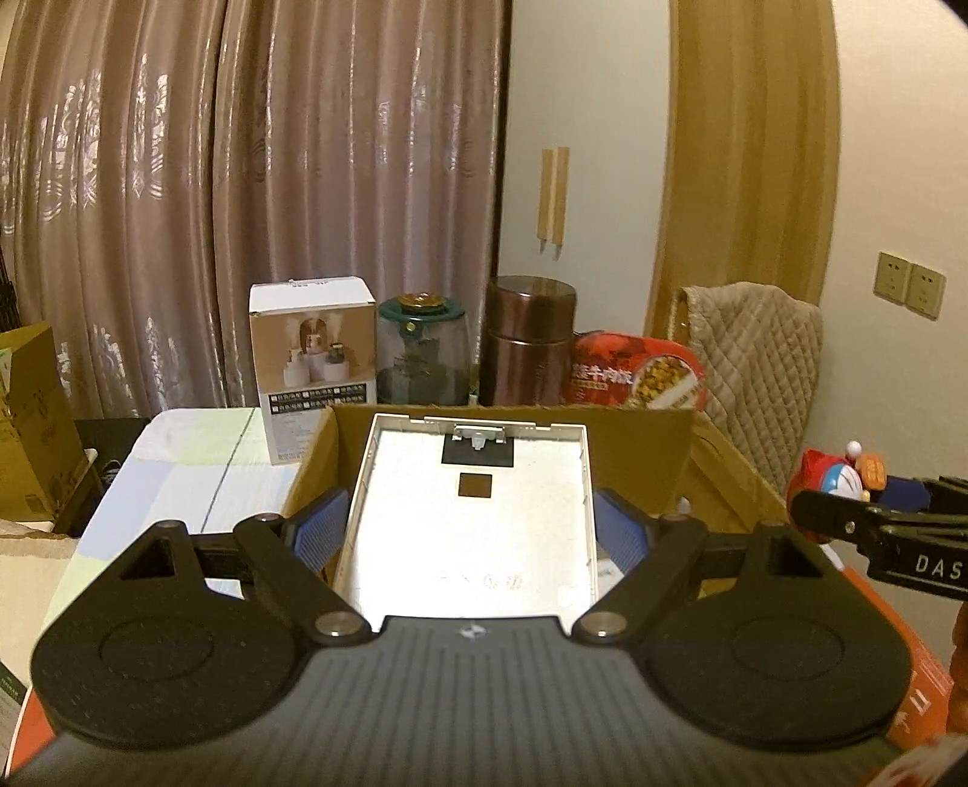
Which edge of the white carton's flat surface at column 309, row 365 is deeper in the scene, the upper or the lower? Lower
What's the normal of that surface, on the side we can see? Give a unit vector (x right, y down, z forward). [0.42, 0.43, -0.80]
